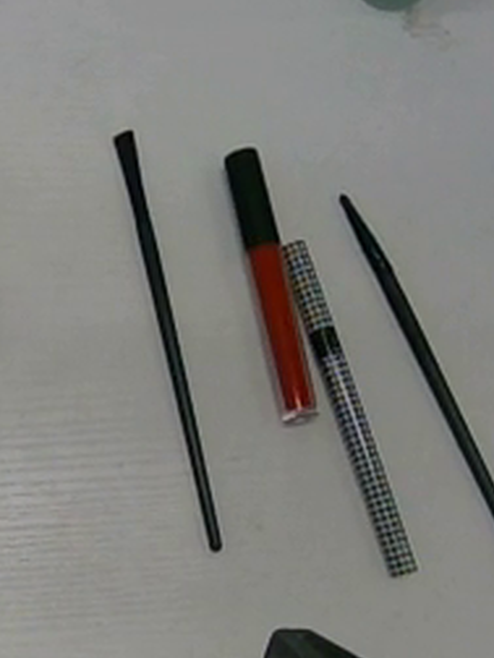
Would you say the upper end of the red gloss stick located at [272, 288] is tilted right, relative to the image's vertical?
no
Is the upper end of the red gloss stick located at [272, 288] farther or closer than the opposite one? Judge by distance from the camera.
farther
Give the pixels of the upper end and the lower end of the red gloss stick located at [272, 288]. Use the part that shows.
[237, 150] and [305, 421]
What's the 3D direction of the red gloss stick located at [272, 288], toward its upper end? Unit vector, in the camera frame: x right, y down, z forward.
(-0.24, -0.94, 0.25)
